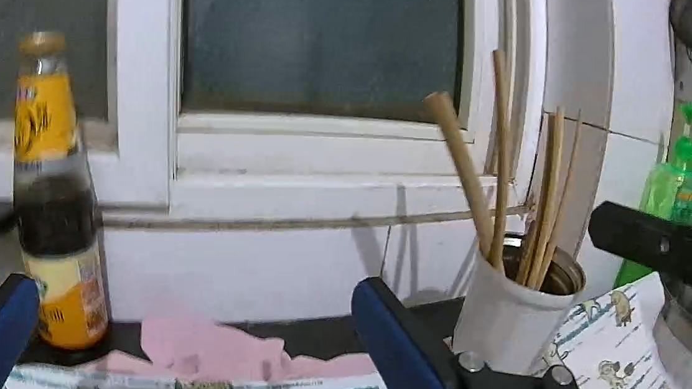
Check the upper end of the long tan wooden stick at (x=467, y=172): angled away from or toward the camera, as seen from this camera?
toward the camera
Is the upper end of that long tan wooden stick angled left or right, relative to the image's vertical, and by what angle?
19 deg left
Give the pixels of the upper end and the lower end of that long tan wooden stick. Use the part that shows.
(x=435, y=92) and (x=490, y=255)
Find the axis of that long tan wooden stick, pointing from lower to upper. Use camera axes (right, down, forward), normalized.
x=-0.42, y=-0.85, z=-0.31
